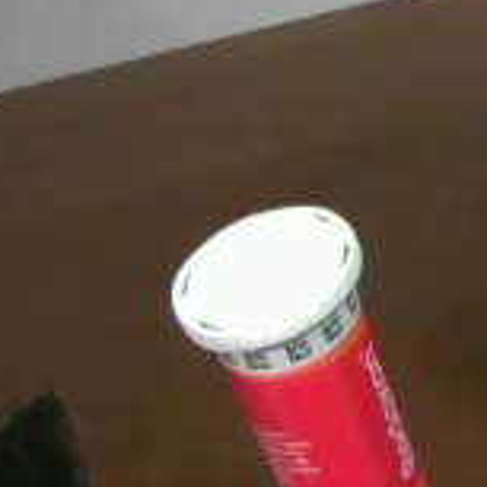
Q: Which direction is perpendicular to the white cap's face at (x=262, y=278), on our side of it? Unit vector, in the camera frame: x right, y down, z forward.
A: x=-0.40, y=-0.57, z=-0.72
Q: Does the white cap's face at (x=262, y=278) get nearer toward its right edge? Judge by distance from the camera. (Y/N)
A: Y
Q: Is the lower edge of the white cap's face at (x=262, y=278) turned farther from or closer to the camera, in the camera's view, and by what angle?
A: 36° closer
